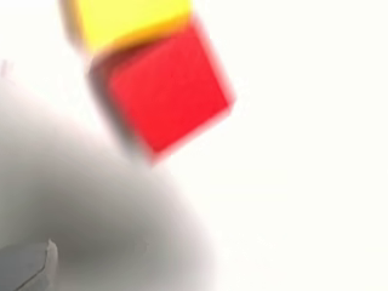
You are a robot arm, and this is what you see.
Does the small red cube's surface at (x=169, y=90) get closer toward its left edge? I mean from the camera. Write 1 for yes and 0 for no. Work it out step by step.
Normal (right, down, forward): (0.30, 0.20, -0.93)
Result: 1
